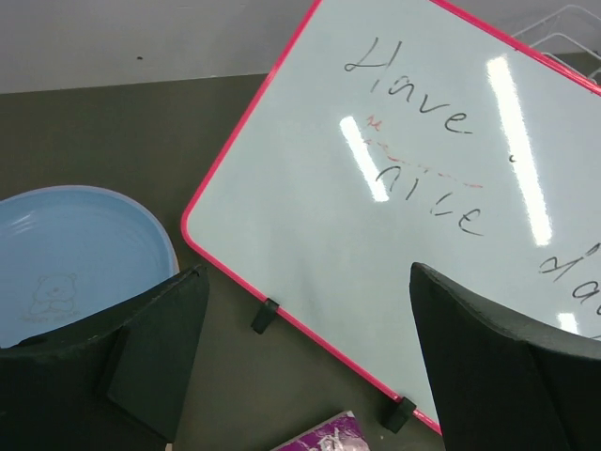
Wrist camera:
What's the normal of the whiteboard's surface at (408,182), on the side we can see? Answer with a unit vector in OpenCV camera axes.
(-0.21, 0.03, -0.98)
